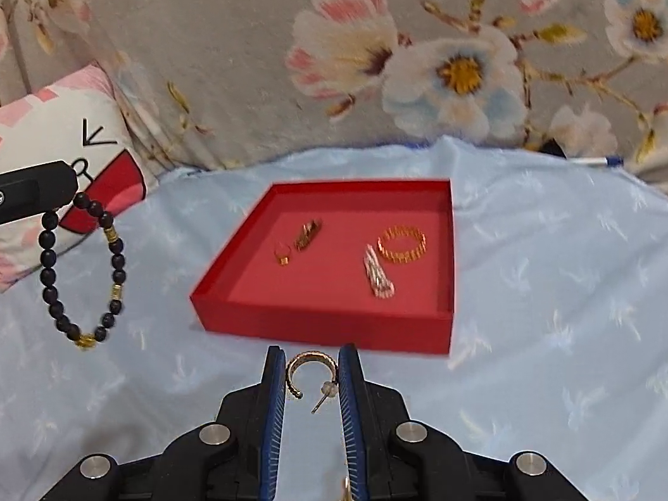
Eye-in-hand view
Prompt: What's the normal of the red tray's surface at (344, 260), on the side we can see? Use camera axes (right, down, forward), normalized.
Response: [-0.14, -0.79, -0.59]

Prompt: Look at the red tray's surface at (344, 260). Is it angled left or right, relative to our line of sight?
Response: left

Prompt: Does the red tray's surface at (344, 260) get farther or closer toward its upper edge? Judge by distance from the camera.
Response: farther

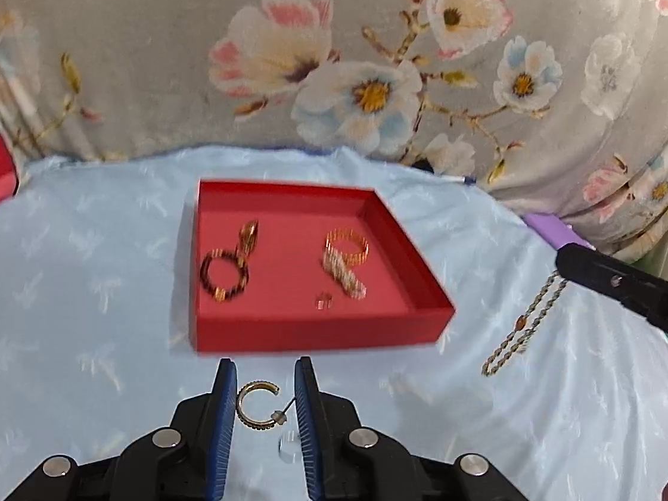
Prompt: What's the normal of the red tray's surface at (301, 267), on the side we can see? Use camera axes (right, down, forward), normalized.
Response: [0.24, -0.78, -0.57]

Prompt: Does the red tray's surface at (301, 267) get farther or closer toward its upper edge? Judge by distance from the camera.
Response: farther

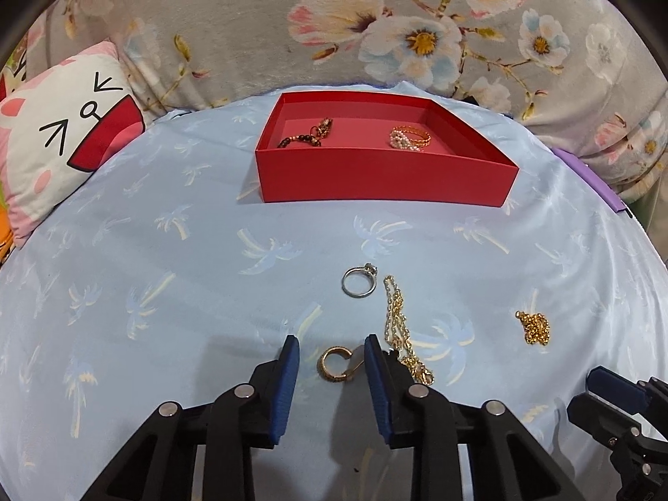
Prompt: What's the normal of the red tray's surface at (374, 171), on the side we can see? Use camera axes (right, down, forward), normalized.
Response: [0.07, 0.73, -0.68]

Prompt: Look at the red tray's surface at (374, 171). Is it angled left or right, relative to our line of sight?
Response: right

